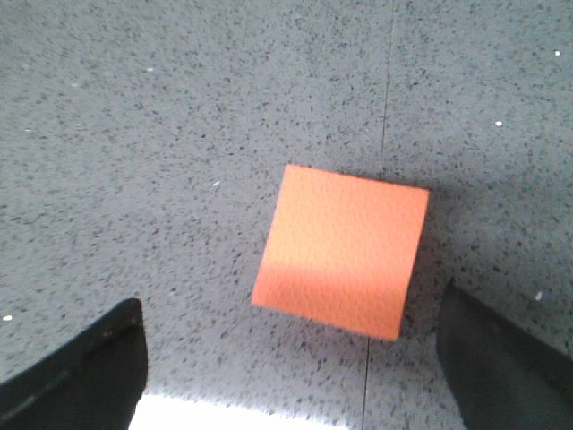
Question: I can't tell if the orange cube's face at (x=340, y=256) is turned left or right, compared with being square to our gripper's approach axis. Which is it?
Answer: left

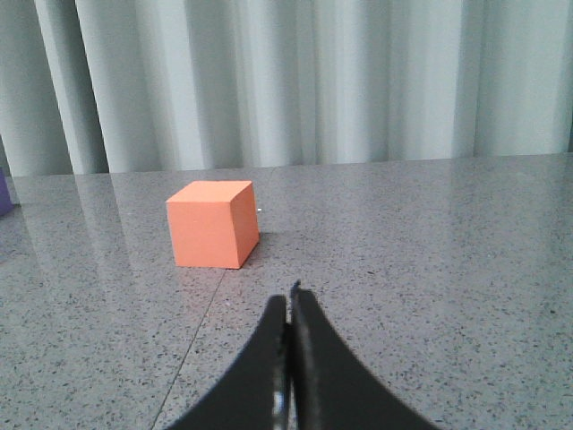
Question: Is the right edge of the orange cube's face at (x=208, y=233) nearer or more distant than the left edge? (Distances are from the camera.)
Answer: nearer

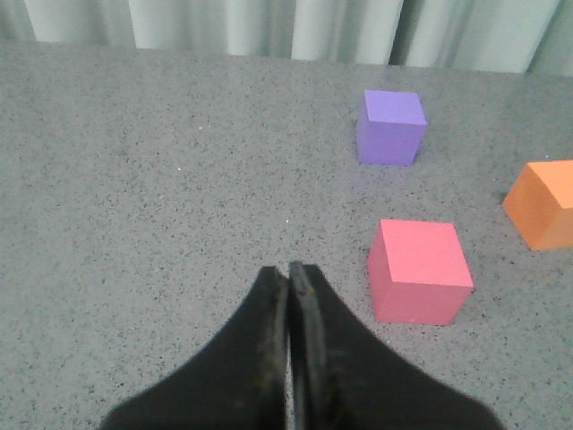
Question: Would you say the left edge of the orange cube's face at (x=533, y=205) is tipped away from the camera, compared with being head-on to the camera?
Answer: yes

